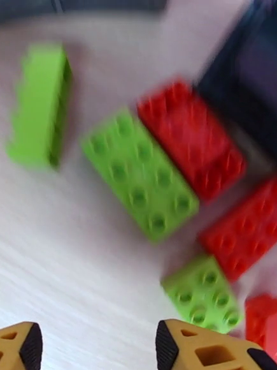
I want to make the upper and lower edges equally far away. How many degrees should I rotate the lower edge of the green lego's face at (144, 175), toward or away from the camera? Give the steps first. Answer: Normal (right, down, forward): (0.04, -0.07, -1.00)
Result: Turn it away from the camera by 6°.
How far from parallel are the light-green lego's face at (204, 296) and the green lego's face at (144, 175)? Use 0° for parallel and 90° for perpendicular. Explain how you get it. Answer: Normal (right, down, forward): (0.07, -0.06, -1.00)
Other normal: (0.04, -0.07, -1.00)
Result: 2°.
